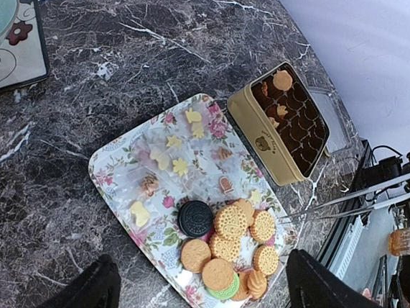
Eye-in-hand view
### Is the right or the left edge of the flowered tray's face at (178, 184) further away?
Right.

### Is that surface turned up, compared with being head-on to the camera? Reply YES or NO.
YES

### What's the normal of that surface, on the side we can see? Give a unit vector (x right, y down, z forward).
(0.56, -0.26, -0.79)

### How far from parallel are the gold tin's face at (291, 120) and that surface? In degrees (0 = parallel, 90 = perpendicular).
4°.

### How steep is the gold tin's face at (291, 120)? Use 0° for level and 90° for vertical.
3°.

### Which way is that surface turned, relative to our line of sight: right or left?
Right.

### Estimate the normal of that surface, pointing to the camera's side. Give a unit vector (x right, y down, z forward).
(0.51, -0.28, -0.81)

